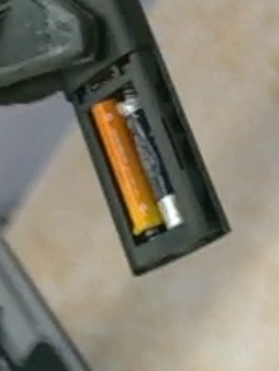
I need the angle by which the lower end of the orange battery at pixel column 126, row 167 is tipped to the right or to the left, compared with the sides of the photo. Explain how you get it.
Ends: lower column 151, row 232; upper column 101, row 101
Result: Right by 21°.
